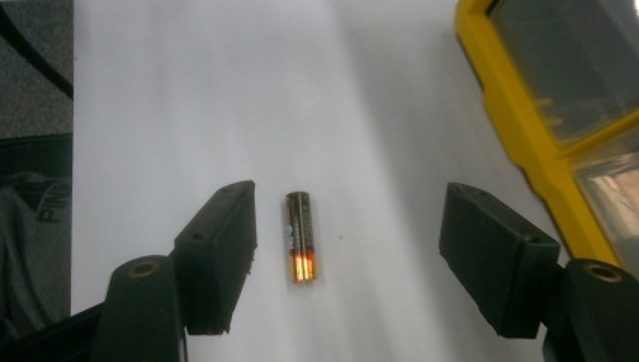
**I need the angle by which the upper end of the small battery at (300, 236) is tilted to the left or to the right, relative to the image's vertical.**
6 deg to the left.

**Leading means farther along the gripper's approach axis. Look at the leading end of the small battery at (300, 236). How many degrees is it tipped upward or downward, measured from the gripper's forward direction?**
52 deg upward.

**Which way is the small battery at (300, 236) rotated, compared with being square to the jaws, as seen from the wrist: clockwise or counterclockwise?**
Counterclockwise.

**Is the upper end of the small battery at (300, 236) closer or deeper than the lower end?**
Deeper.

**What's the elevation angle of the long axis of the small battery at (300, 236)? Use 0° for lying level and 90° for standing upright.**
0 deg.

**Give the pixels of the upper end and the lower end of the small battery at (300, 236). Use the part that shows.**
(296, 191) and (305, 281)

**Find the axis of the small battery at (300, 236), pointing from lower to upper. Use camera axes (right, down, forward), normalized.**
x=-0.12, y=-0.93, z=0.34

